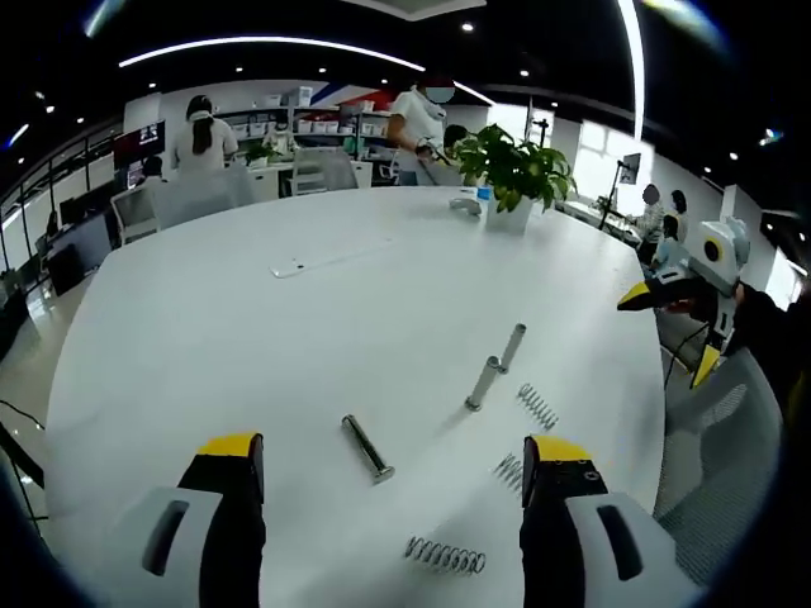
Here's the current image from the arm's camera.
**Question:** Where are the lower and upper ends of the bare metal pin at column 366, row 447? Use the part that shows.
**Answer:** column 388, row 477 and column 346, row 415

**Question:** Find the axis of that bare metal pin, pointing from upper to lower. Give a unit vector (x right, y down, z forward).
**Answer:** [0.57, 0.52, -0.64]

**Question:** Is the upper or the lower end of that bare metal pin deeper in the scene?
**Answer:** Upper

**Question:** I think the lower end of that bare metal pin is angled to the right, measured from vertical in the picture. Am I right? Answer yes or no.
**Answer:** Yes

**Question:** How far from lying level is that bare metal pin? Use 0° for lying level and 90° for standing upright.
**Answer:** 1 degree

